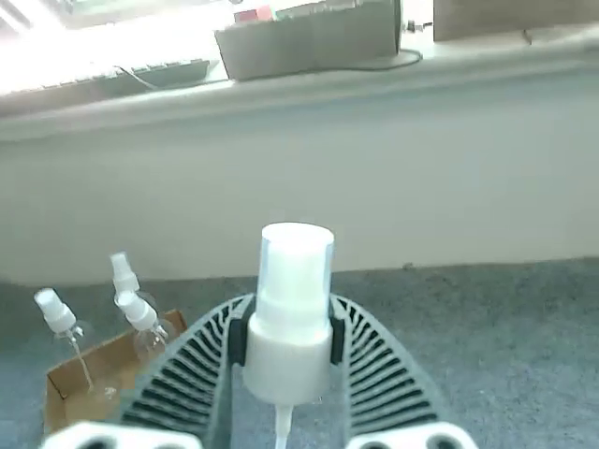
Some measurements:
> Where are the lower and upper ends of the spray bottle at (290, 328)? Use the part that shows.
(280, 448) and (299, 223)
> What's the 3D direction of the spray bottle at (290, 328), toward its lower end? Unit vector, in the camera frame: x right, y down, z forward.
(-0.08, 0.99, 0.10)
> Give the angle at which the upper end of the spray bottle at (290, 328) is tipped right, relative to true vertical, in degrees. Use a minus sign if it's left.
22
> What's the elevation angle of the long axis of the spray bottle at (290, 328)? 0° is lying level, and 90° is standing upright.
60 deg
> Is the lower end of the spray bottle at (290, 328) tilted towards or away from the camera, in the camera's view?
away
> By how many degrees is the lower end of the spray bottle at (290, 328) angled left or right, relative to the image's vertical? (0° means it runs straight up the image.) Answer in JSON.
{"direction": "left", "degrees": 5}
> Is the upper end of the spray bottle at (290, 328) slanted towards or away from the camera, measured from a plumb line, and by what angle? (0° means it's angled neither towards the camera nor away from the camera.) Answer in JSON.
{"direction": "away", "degrees": 22}
